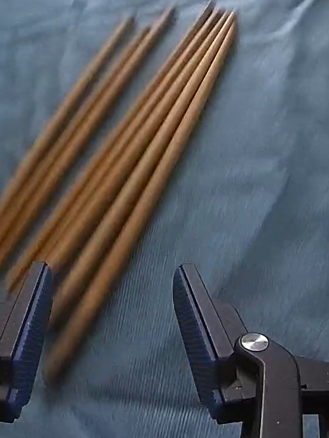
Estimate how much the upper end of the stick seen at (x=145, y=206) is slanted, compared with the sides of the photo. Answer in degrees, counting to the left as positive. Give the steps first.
Ends: upper (x=235, y=28); lower (x=47, y=380)
Result: -28
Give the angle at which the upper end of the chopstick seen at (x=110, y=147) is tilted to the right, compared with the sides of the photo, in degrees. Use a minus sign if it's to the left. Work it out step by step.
Ends: upper (x=214, y=5); lower (x=8, y=291)
Result: 36
